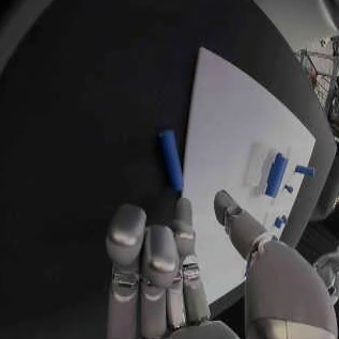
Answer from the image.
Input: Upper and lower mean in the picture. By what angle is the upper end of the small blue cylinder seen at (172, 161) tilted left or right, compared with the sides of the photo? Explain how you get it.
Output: Ends: upper (165, 130); lower (179, 191)
Result: Left by 12 deg
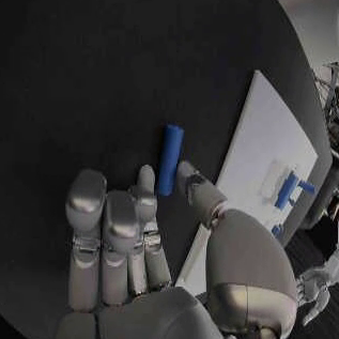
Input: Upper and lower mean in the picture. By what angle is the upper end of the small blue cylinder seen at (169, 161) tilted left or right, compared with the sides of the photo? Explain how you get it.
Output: Ends: upper (175, 125); lower (163, 195)
Result: Right by 9 deg
